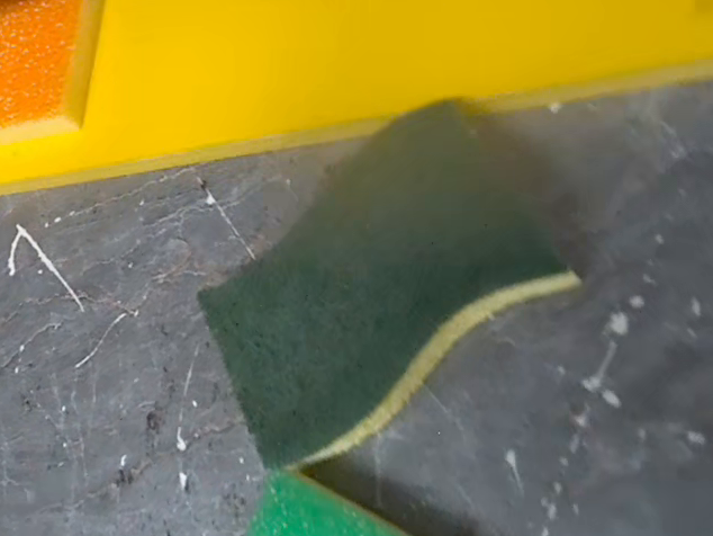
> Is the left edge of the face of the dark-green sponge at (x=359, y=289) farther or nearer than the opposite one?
Farther.
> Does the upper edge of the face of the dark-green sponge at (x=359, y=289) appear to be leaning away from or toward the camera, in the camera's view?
Away from the camera.
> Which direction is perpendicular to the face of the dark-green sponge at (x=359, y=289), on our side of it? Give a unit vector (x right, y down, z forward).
[-0.38, -0.26, -0.89]
